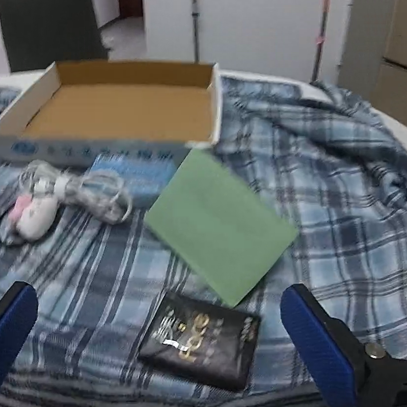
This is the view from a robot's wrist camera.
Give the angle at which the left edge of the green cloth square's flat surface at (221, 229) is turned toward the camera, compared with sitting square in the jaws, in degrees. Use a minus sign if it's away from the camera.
-34

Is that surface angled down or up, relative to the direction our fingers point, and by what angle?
18° up

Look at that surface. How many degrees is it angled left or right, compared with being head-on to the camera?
21° left

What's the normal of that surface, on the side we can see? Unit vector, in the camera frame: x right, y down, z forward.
(-0.42, -0.04, -0.91)

